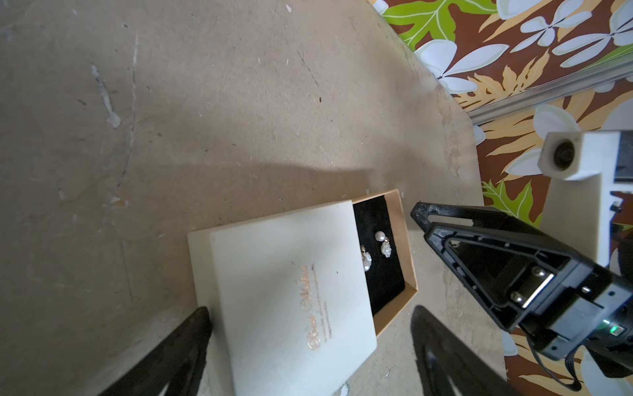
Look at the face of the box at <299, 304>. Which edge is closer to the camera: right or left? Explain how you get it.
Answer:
Normal (right, down, forward): (0.66, -0.13, -0.74)
Result: Left
